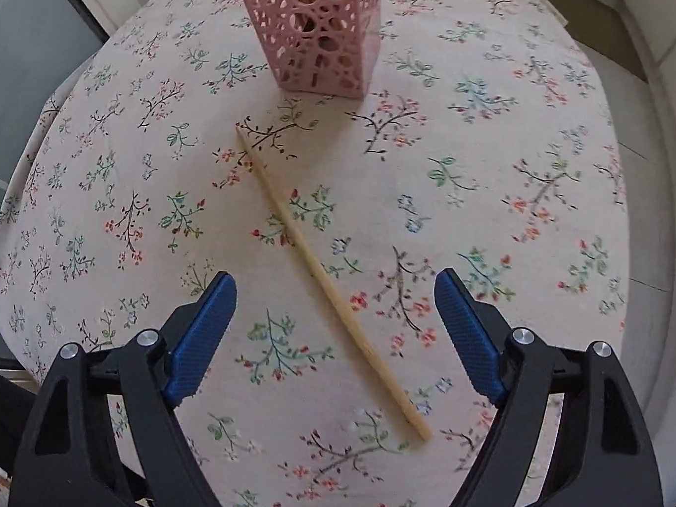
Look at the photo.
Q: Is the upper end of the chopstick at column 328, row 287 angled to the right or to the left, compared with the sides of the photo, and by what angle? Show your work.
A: Ends: upper column 237, row 126; lower column 430, row 438
Result: 32 deg to the left
